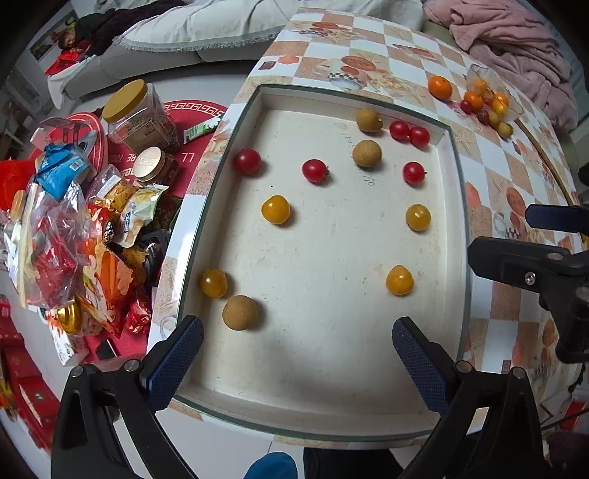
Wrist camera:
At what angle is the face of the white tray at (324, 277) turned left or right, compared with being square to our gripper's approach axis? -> left by 1 degree
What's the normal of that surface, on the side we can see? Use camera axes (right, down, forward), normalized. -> (-0.01, -0.27, -0.96)
